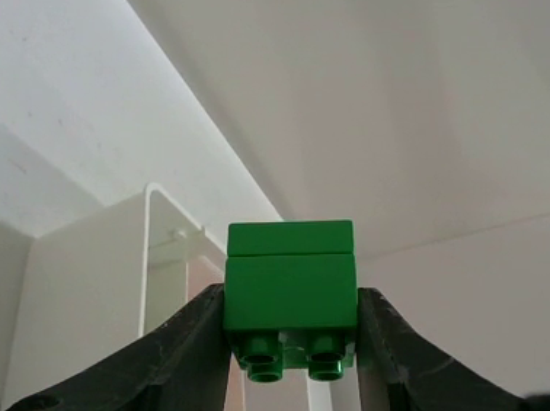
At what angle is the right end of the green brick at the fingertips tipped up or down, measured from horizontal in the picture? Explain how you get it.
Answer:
Ends: right (352, 237); left (227, 240)
Result: 2 degrees up
